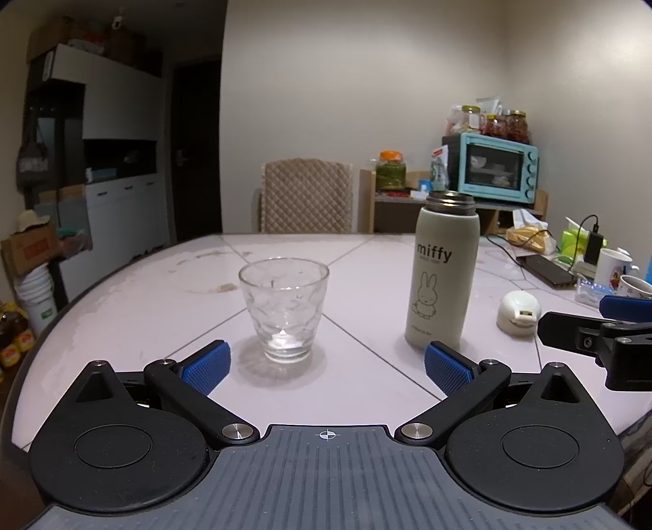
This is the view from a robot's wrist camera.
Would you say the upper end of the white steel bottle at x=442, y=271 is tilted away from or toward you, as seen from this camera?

Toward me.

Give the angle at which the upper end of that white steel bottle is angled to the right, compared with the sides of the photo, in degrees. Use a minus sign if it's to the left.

7

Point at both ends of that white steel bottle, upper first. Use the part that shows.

x=450, y=191 and x=429, y=350

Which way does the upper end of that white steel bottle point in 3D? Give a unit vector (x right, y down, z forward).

x=0.01, y=-0.95, z=-0.30

